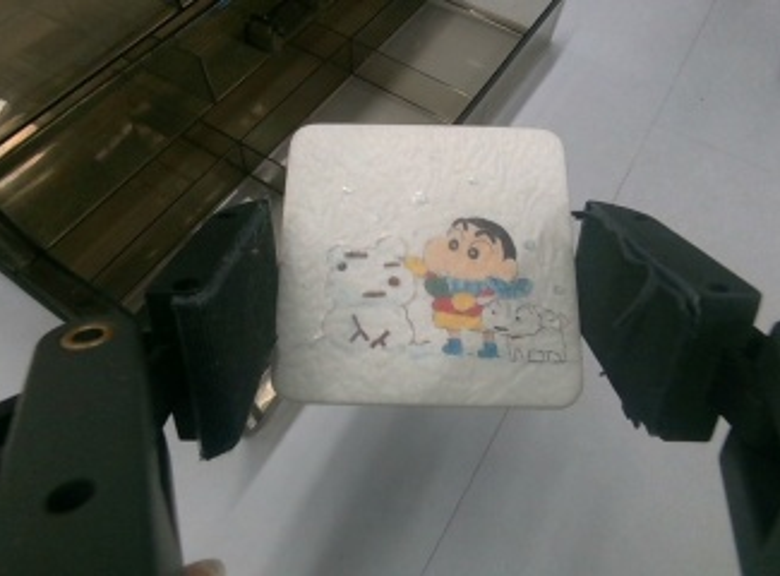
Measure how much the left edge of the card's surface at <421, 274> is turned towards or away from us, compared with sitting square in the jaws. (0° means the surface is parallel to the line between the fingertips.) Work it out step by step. Normal (right, down, forward): [-0.02, -0.27, -0.96]
Line between the fingertips: [1.00, 0.00, 0.00]
Result: Away by 1°
